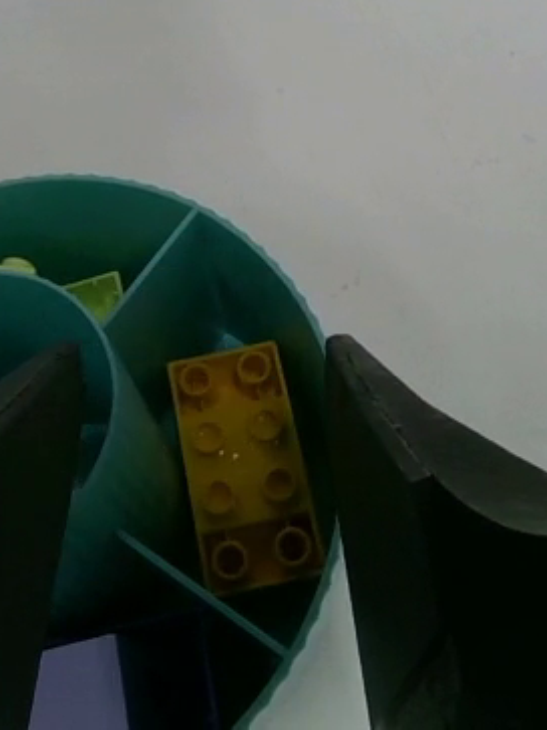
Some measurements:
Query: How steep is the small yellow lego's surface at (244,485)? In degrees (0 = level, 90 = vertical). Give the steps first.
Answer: Normal (right, down, forward): (-0.11, -0.32, -0.94)
Up: (-0.06, -0.40, -0.91)
Result: 6°
